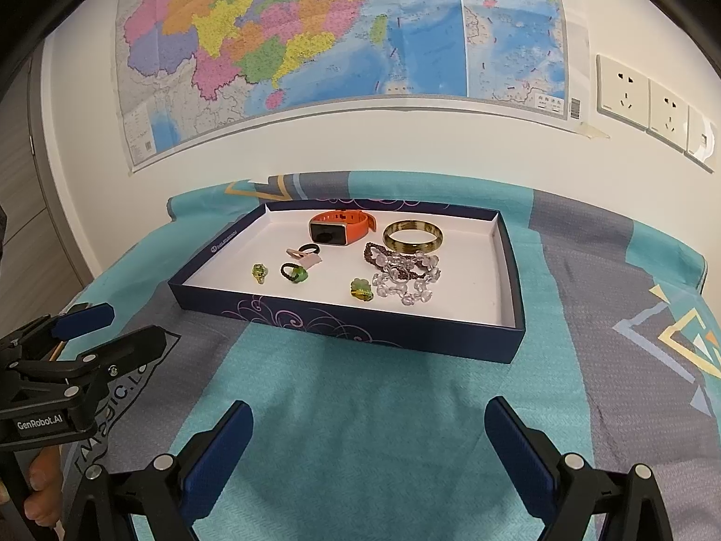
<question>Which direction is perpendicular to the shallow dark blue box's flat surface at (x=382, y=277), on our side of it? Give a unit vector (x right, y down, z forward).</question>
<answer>[-0.09, -0.82, -0.57]</answer>
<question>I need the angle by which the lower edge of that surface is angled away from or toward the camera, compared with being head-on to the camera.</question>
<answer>54 deg toward the camera</answer>
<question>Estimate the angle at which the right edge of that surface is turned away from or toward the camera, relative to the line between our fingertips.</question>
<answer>5 deg toward the camera</answer>
